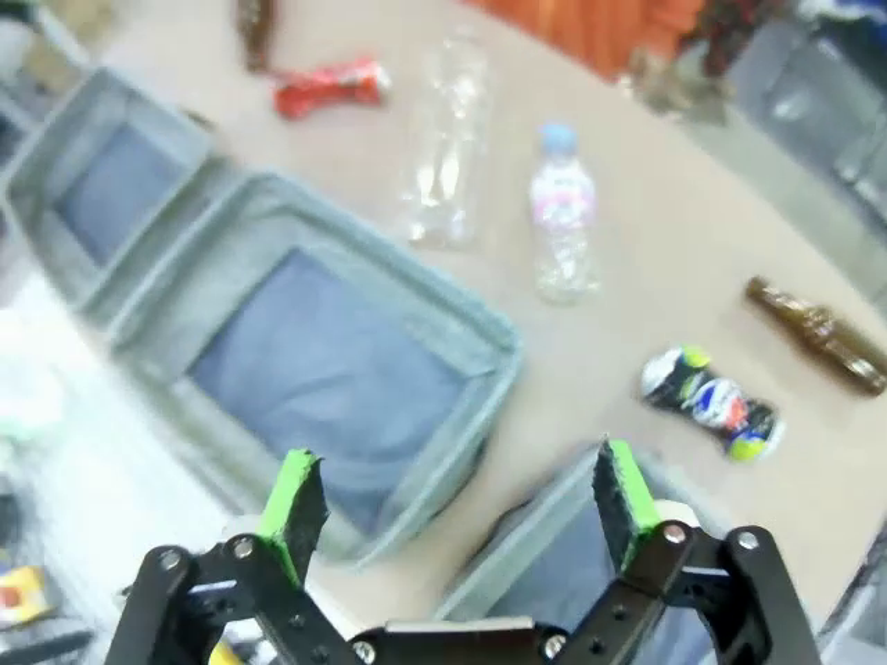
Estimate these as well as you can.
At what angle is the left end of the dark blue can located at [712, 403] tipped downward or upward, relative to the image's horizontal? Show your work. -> Ends: left [648, 359]; right [774, 448]
Result: 35 deg upward
